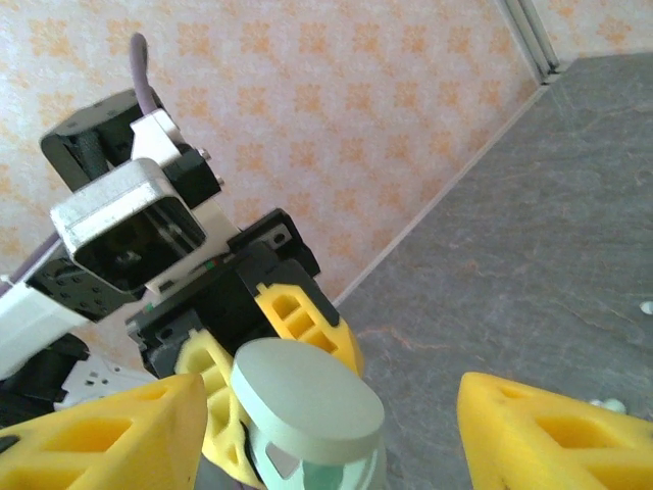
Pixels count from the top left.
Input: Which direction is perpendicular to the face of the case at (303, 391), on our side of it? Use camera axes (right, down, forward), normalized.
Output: x=0.24, y=-0.94, z=-0.24
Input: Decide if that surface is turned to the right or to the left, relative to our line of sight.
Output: To the right.
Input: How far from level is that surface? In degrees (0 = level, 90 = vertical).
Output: 59 degrees.
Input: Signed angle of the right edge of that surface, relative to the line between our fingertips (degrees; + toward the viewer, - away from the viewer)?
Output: -14
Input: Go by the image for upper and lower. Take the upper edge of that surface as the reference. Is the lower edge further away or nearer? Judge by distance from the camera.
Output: Nearer.
